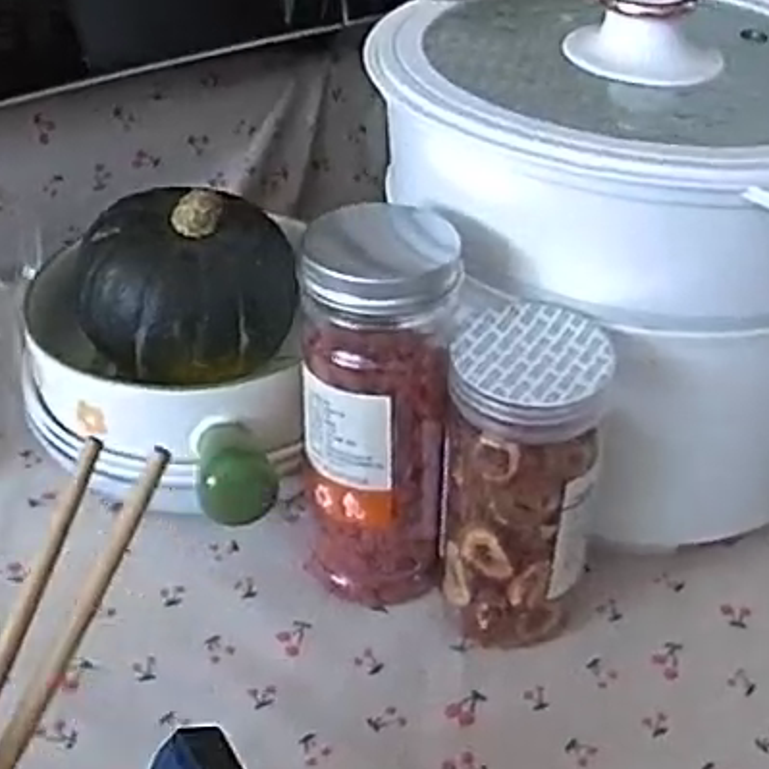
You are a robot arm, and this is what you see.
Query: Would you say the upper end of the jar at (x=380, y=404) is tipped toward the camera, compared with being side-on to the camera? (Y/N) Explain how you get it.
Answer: Ends: upper (x=379, y=203); lower (x=372, y=605)
Axis, lower to upper (right, down, forward): (0.02, -0.86, -0.51)
Result: Y
